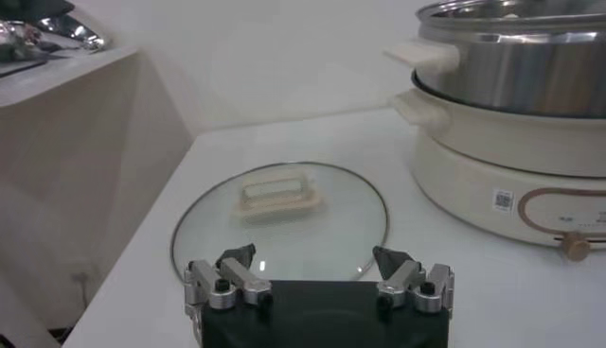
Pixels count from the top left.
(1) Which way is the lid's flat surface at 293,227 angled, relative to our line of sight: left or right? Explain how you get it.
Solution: Normal (right, down, forward): [-0.11, -0.82, -0.55]
Result: left
